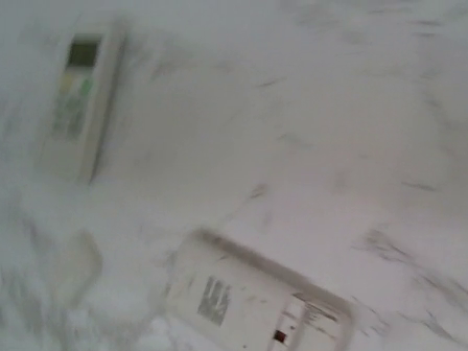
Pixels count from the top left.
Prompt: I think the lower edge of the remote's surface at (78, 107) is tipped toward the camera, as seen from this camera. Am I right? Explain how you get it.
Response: Normal (right, down, forward): (-0.60, -0.22, -0.77)
Result: Yep.

